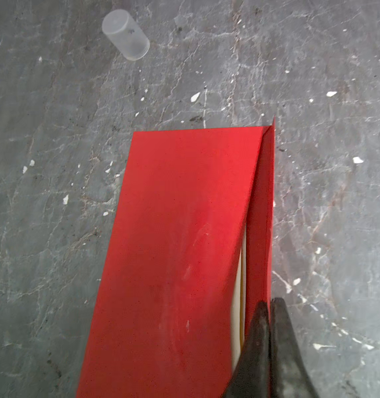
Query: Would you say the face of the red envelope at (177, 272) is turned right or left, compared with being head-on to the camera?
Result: left
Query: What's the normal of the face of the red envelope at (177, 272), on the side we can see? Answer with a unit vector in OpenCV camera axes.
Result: x=-0.47, y=-0.23, z=-0.85
